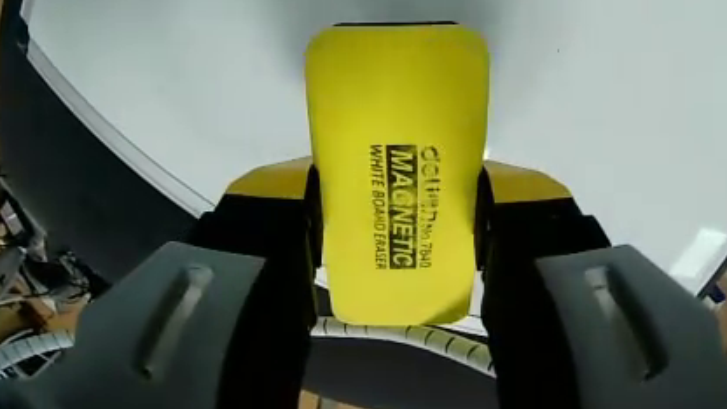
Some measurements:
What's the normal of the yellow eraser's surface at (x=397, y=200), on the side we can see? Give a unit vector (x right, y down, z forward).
x=-0.07, y=0.49, z=-0.87

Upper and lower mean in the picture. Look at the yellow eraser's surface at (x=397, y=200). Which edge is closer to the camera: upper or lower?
The upper edge.

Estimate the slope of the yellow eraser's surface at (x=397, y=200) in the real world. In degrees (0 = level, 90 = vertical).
2°.

